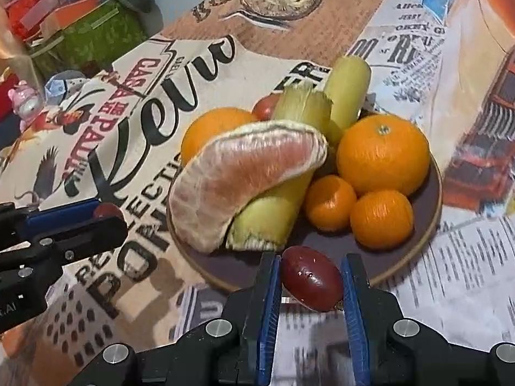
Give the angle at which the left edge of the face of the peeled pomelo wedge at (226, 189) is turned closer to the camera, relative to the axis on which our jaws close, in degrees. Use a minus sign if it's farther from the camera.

-4

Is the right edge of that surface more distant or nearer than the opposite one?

nearer

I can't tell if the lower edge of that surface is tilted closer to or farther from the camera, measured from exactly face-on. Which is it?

farther

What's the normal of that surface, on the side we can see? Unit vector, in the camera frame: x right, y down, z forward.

(-0.21, 0.28, -0.94)

